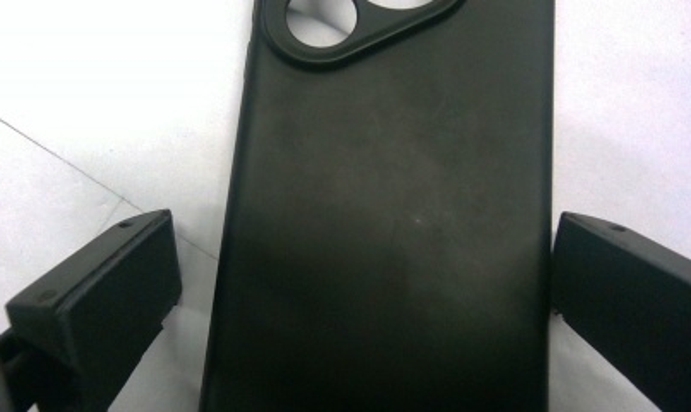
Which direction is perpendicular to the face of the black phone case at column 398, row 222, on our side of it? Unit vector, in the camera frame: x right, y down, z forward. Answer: (0.03, -0.09, -1.00)
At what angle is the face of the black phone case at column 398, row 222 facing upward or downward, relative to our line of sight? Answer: 3 degrees upward
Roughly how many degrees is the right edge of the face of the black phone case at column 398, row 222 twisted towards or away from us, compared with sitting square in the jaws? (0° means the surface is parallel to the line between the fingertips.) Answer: 1 degree towards us
